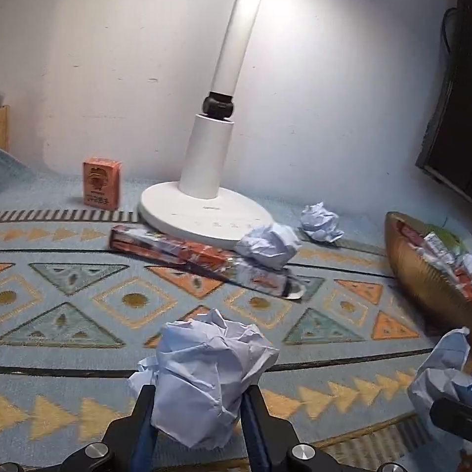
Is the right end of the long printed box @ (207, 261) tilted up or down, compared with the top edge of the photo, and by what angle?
Down by 17°
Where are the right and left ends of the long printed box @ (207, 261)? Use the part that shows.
(304, 293) and (110, 233)
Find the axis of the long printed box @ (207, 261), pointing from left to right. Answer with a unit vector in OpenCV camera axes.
x=0.95, y=0.31, z=0.05
